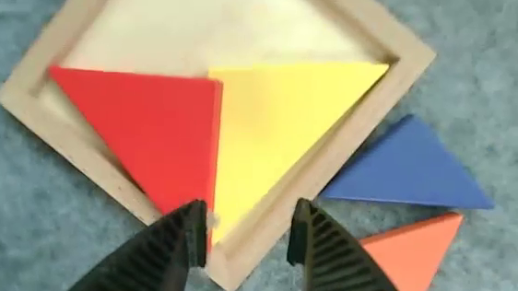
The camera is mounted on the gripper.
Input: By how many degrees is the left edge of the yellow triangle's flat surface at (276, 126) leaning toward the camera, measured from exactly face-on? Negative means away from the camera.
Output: 4
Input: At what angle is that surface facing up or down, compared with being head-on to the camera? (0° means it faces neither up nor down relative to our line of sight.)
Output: Down by 3°.
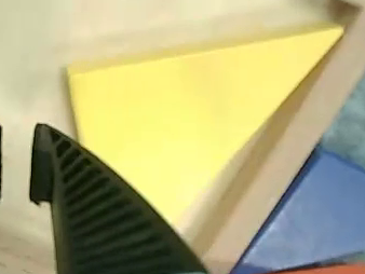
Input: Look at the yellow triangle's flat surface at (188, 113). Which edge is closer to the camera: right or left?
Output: The left edge.
